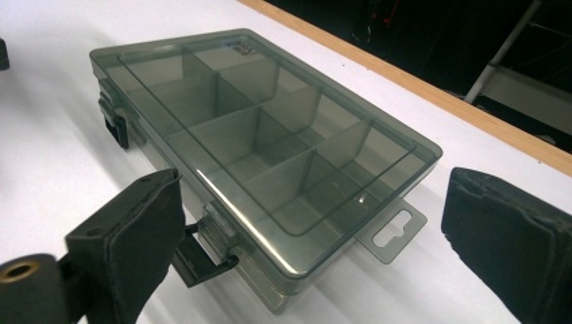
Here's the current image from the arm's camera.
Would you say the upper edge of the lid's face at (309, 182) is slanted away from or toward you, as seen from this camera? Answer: away
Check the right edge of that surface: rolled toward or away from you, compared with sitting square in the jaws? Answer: away
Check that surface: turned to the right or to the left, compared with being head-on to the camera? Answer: right
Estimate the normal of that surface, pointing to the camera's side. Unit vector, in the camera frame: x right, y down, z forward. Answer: x=0.21, y=-0.74, z=-0.63
